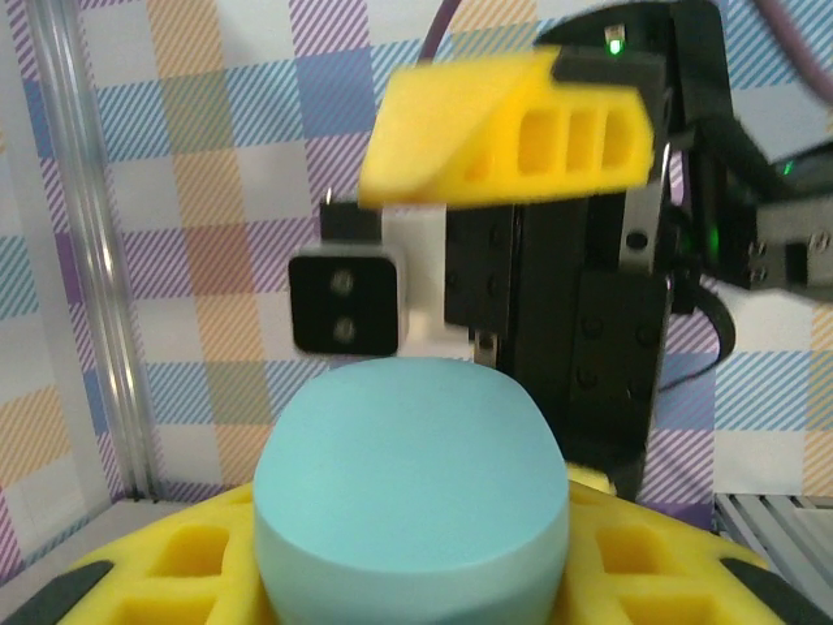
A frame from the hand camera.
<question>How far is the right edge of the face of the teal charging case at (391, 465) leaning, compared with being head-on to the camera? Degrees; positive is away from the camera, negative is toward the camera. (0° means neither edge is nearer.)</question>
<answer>-4</answer>
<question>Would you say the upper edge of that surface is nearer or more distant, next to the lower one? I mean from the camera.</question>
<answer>More distant</answer>
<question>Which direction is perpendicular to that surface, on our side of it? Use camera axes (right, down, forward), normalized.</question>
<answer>(-0.02, -0.93, -0.36)</answer>
